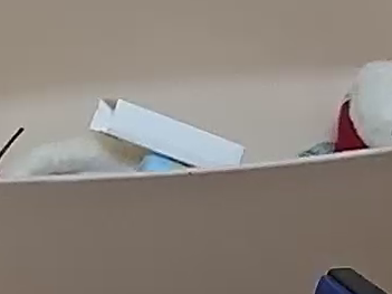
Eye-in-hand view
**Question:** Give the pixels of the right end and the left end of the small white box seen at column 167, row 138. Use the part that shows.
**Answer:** column 241, row 164 and column 94, row 111

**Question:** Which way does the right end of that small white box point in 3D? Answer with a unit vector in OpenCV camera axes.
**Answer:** [0.94, 0.34, 0.06]

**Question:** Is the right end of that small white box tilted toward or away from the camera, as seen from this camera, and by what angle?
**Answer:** 2° away

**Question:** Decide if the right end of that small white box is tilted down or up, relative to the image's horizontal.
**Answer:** down

